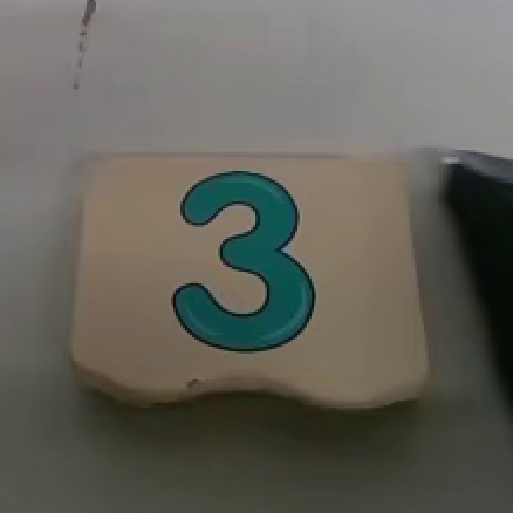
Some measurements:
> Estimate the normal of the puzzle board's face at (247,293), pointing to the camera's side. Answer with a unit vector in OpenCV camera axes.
(0.06, -0.48, -0.88)
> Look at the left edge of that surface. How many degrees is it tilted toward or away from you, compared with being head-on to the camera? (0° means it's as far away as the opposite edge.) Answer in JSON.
{"direction": "toward", "degrees": 3}
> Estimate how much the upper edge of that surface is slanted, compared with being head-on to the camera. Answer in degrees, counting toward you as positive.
-26
